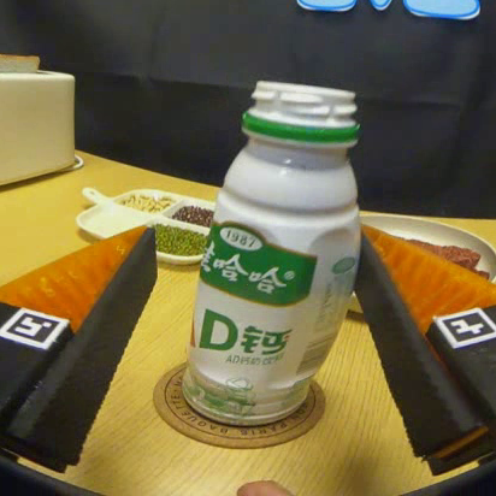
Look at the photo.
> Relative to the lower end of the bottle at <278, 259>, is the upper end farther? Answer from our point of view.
Nope
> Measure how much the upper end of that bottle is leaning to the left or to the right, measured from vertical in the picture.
11° right
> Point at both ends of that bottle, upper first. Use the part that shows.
<306, 85> and <239, 425>
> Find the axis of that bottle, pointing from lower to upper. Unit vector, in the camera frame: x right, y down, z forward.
(0.12, -0.91, -0.41)
